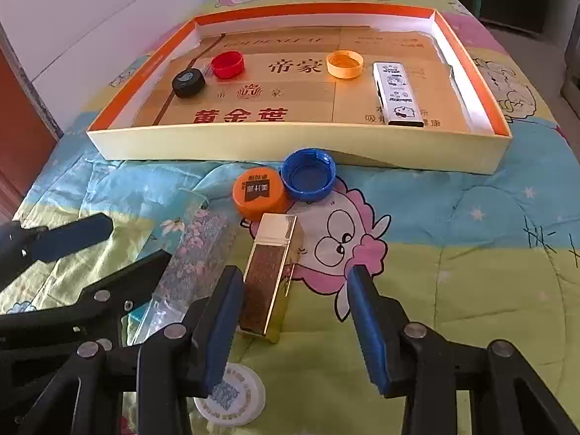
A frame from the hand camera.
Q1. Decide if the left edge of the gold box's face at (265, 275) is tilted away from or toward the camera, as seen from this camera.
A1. Away.

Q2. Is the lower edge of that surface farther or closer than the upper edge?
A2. Closer.

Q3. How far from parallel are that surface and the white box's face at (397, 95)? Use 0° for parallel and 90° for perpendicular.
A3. 4 degrees.

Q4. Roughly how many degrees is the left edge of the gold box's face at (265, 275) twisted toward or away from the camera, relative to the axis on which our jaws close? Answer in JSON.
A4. {"direction": "away", "degrees": 8}

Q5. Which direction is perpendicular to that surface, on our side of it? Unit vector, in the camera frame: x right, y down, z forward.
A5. x=-0.16, y=-0.54, z=-0.82

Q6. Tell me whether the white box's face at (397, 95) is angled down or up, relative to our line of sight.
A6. Up.

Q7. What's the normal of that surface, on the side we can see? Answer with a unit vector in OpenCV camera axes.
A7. x=-0.12, y=-0.50, z=-0.86

